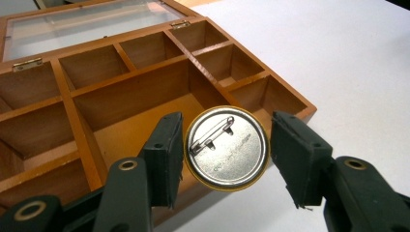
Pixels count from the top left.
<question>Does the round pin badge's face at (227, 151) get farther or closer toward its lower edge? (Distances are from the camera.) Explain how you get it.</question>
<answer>Normal (right, down, forward): x=0.02, y=-0.31, z=-0.95
Result: closer</answer>
